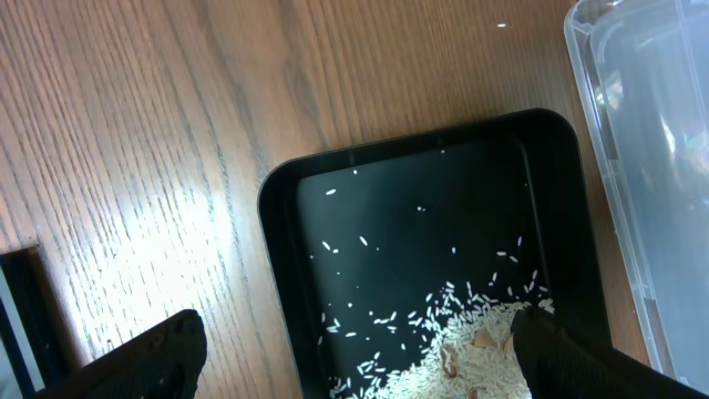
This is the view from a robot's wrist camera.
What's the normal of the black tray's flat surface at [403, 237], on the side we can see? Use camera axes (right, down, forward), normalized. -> [0.09, 0.05, -0.99]
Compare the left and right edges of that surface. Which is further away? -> Right.
